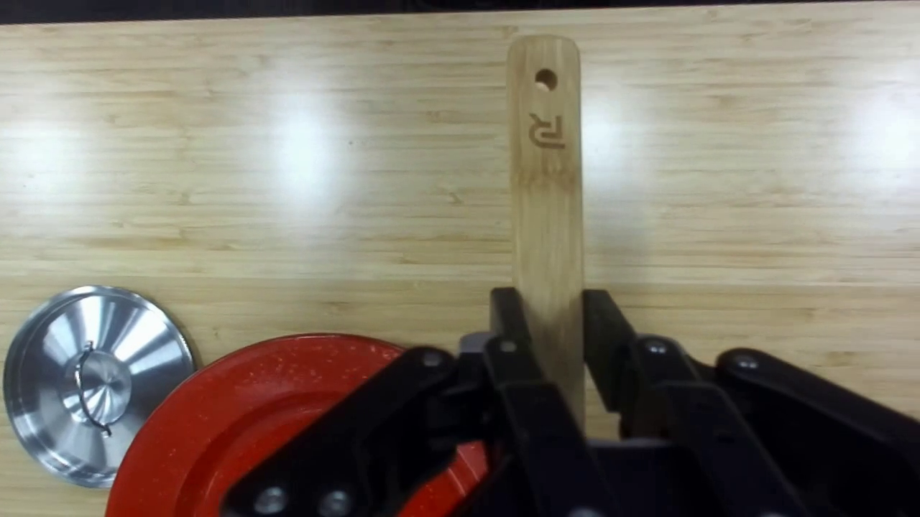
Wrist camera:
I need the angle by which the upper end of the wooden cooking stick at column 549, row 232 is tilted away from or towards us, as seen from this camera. 1° towards.
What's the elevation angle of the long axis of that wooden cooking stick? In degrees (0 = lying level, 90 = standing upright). 1°.
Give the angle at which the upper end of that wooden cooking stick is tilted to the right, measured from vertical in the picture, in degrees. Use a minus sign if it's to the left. -3
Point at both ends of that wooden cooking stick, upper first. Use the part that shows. column 539, row 35 and column 559, row 422
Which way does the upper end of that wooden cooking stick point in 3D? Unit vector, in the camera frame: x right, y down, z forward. (-0.06, -1.00, -0.05)
